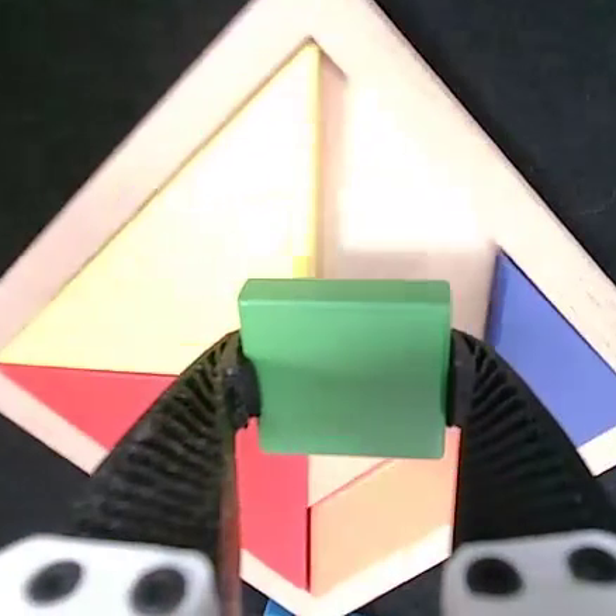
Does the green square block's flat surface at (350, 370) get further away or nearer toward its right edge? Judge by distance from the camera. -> Nearer
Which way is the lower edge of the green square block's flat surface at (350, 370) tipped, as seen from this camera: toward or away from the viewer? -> Away
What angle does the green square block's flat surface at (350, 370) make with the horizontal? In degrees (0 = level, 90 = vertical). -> 5 deg
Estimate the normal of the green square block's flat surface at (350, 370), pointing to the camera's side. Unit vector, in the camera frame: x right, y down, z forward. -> [-0.18, 0.47, -0.86]
